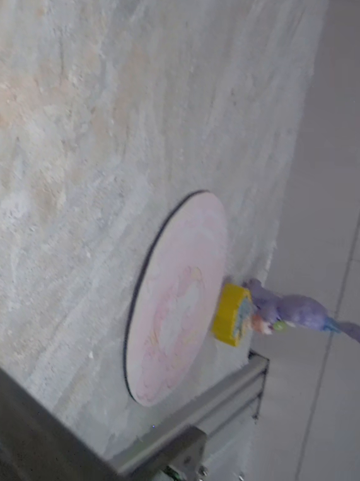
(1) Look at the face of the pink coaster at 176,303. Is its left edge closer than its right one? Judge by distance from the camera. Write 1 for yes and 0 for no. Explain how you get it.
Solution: Normal (right, down, forward): [0.92, 0.28, -0.27]
Result: 1
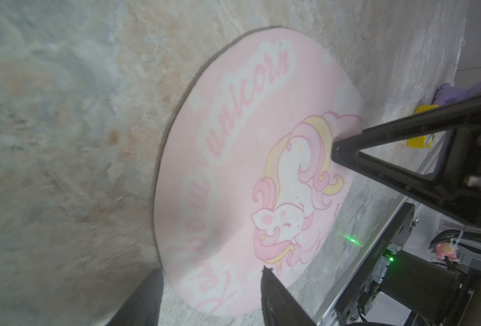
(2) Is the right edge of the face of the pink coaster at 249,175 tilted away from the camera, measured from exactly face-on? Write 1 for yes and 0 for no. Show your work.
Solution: Normal (right, down, forward): [0.61, 0.23, -0.76]
Result: 1
